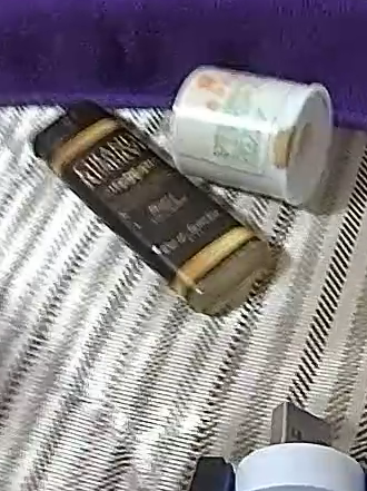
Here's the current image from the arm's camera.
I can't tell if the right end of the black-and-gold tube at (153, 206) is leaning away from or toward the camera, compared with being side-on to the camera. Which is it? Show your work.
Ends: right (256, 299); left (52, 113)
Axis, left to right (right, down, forward): [0.61, 0.56, -0.56]
Result: toward

